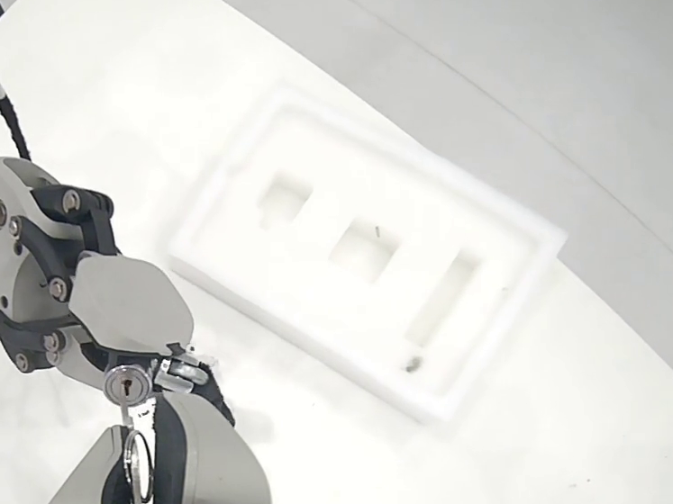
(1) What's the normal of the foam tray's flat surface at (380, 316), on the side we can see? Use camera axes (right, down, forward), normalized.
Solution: [0.24, -0.39, -0.89]
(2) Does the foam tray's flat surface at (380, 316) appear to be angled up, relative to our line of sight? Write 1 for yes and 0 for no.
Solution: 1
